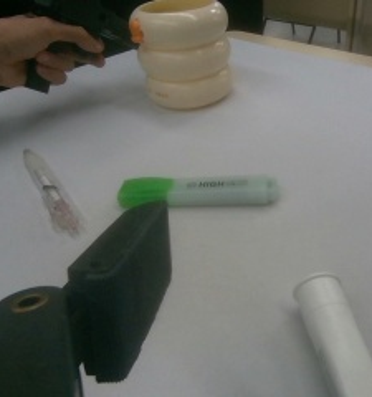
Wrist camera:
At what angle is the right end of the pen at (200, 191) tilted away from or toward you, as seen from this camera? 14 deg toward me
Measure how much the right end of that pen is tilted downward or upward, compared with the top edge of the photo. 1 deg upward
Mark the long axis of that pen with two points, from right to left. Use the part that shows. (278, 190) and (117, 191)
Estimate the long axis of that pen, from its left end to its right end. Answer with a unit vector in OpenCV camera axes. x=0.96, y=-0.01, z=-0.27
